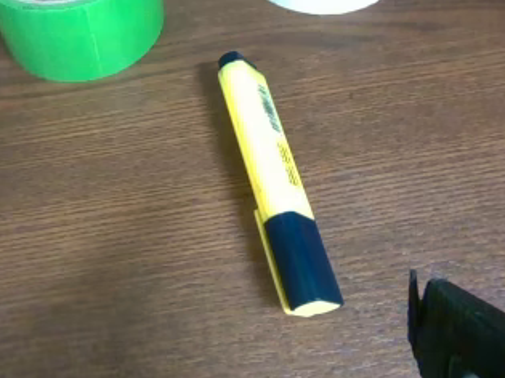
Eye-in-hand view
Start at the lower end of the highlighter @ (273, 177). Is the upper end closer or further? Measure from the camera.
Further
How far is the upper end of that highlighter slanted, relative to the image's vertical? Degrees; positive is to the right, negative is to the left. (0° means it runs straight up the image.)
-17
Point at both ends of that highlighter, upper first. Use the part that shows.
(233, 50) and (316, 314)
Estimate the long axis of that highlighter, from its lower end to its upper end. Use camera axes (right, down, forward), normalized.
[-0.23, -0.86, 0.46]
